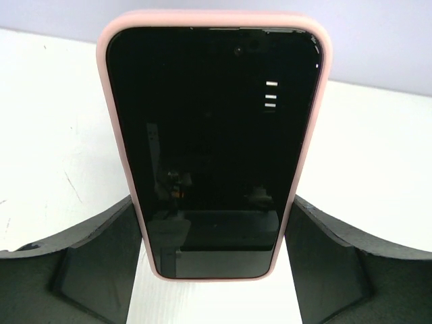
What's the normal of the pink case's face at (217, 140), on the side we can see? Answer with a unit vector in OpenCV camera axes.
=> x=0.01, y=0.58, z=-0.81
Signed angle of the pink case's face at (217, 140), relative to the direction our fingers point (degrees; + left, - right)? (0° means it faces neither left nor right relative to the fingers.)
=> -1
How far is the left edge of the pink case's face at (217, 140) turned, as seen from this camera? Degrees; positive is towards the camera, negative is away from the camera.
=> 1
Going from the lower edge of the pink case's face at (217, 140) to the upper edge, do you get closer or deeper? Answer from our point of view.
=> closer
